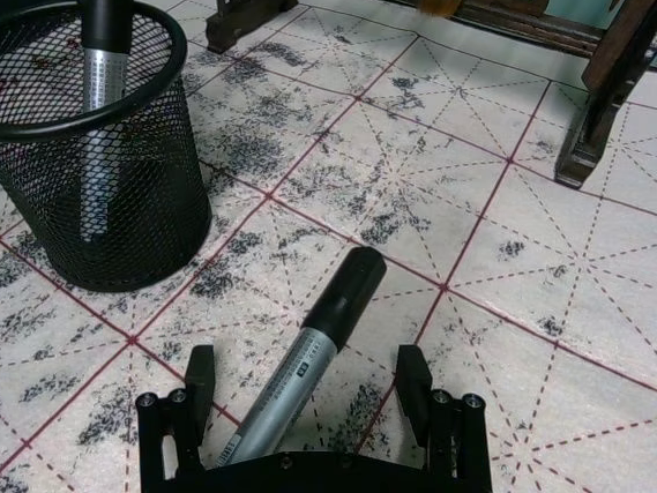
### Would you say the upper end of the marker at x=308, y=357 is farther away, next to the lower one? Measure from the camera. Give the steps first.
Ends: upper x=375, y=250; lower x=233, y=477
Axis, lower to upper (right, down, forward): [0.49, -0.71, 0.50]
Result: Yes.

